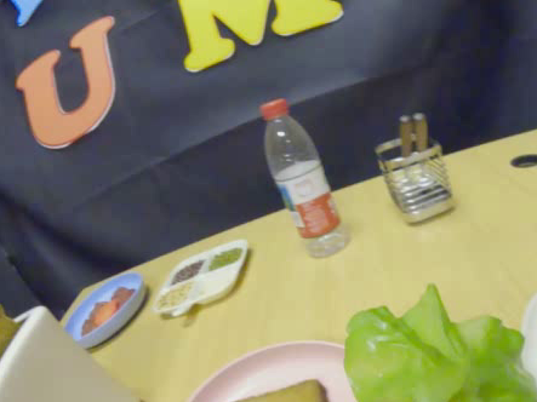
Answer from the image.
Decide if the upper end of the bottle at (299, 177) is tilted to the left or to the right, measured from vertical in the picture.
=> to the left
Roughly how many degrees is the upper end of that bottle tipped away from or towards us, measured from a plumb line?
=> away from us by 5°
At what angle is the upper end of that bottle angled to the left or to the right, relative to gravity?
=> to the right by 3°
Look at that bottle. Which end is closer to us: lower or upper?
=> the upper end
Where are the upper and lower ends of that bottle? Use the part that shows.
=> (271, 101) and (332, 253)
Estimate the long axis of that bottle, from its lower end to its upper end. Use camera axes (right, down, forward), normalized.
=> [-0.38, -0.91, -0.19]
